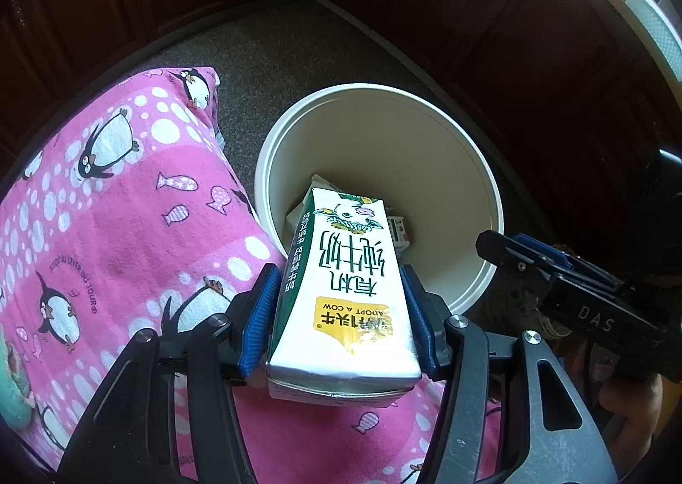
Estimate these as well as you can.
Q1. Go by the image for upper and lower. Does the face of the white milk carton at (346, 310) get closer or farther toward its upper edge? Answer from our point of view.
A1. Farther.

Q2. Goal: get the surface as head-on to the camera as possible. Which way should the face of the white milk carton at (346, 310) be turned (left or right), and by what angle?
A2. Turn it left by 9°.

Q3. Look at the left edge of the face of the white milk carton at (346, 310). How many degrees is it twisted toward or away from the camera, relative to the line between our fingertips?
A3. Toward the camera by 5°.

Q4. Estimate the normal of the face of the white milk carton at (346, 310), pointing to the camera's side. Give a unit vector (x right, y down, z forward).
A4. (0.11, -0.72, -0.68)

